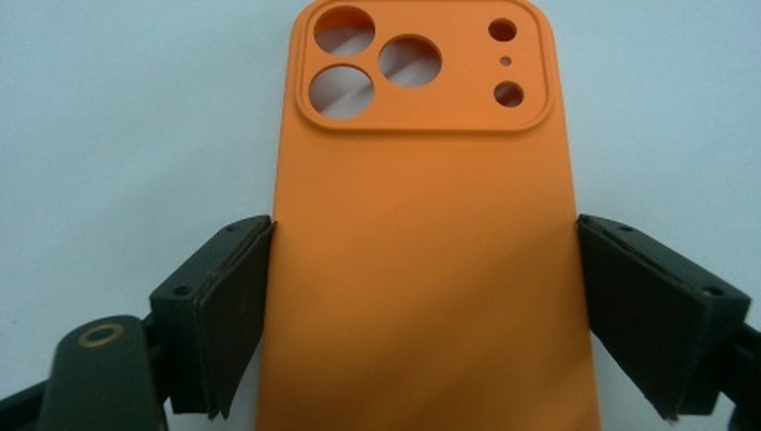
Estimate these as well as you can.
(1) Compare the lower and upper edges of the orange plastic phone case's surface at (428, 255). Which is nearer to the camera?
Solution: the lower edge
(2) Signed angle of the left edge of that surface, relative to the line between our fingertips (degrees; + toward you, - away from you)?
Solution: -1
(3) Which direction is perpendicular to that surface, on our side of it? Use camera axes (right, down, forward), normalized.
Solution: x=-0.02, y=-0.25, z=-0.97
